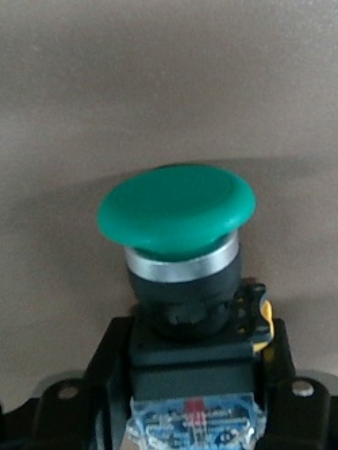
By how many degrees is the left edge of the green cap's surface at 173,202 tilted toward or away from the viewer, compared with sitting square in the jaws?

away from the viewer by 2 degrees

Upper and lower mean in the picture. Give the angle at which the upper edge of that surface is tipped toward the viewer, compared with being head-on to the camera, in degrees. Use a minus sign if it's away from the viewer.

-56

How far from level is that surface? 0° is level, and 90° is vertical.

78 degrees

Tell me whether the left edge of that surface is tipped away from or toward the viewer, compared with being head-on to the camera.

away from the viewer

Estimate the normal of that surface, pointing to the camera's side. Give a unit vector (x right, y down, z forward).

x=-0.11, y=-0.80, z=-0.58

